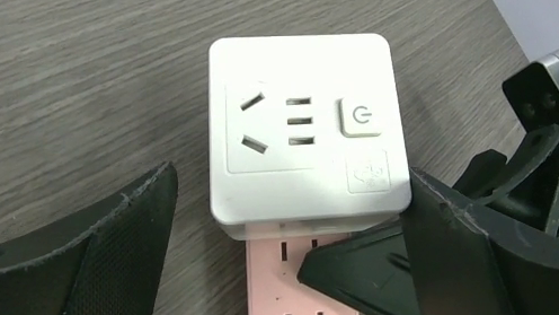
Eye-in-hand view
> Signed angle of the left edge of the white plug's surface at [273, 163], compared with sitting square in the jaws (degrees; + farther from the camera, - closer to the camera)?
-7
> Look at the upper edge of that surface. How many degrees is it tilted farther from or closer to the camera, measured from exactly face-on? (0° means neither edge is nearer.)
Farther from the camera by 13°
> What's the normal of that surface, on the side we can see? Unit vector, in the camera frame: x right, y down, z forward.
x=0.08, y=-0.23, z=-0.97
